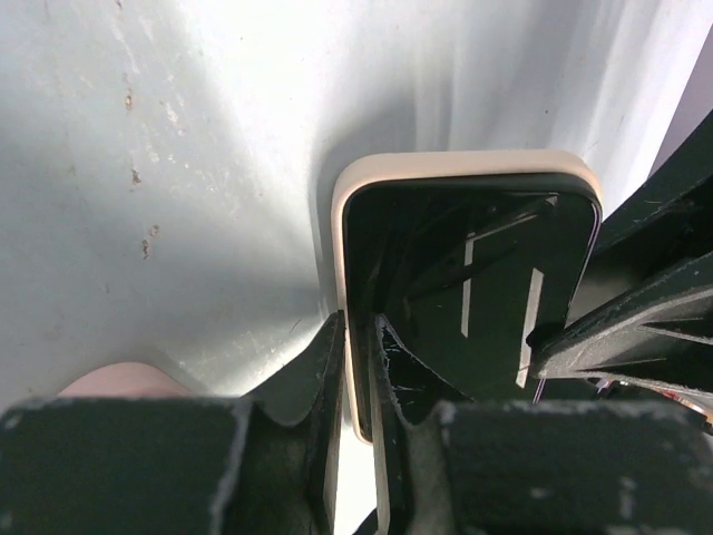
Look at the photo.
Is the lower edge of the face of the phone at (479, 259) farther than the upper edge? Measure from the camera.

Yes.

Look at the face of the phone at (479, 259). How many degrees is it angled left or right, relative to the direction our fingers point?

1° right.

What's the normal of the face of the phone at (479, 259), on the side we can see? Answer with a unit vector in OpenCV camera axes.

x=0.01, y=0.62, z=-0.78

